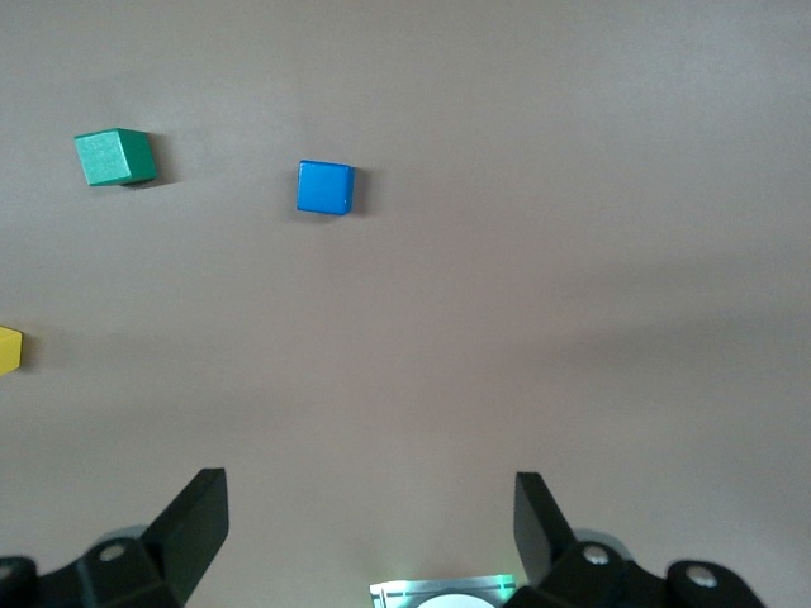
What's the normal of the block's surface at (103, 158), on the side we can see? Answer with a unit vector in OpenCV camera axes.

(-0.04, 0.25, -0.97)

